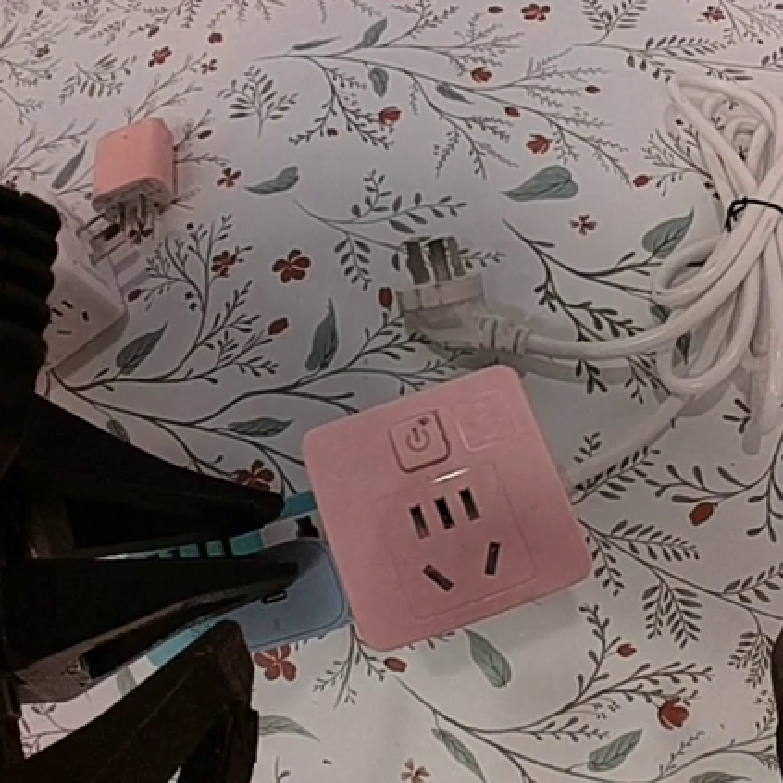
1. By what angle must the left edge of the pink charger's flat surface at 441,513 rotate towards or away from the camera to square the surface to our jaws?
0°.
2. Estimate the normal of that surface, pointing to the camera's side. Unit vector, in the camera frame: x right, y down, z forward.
x=-0.17, y=-0.29, z=-0.94
